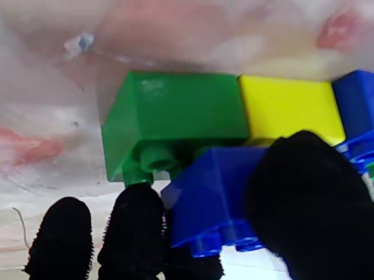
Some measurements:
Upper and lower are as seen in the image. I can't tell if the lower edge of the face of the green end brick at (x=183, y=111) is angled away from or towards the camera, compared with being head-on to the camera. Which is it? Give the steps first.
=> Normal (right, down, forward): (0.42, -0.37, -0.83)
Result: Towards
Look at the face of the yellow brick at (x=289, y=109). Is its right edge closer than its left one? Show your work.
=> Normal (right, down, forward): (0.46, -0.39, -0.80)
Result: No
